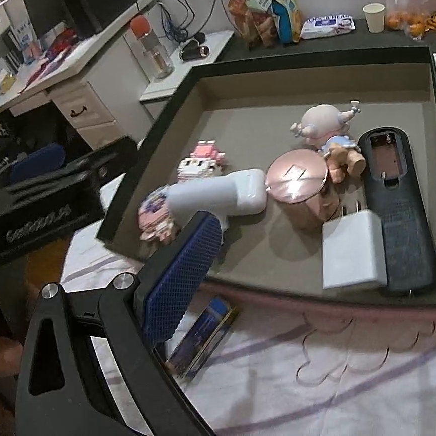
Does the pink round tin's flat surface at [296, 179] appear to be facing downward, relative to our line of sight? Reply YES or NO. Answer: NO
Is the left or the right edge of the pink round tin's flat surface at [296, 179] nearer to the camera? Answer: right
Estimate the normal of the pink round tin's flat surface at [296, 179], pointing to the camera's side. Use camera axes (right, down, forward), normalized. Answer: x=-0.47, y=-0.46, z=-0.75
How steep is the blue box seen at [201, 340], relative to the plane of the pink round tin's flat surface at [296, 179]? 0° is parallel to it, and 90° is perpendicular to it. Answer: 0 deg
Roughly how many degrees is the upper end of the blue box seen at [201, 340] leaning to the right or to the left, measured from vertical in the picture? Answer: 36 deg right
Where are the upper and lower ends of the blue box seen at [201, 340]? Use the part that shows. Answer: [229, 302] and [174, 376]
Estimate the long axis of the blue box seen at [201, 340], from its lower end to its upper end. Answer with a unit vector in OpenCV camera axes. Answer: x=0.63, y=-0.77, z=0.07
